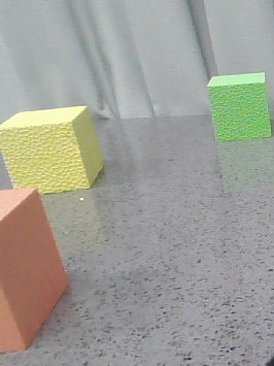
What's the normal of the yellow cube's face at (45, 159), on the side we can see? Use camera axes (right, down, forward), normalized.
[-0.11, 0.35, -0.93]
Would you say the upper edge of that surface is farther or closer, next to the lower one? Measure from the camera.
Closer.
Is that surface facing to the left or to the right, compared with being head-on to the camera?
To the left.
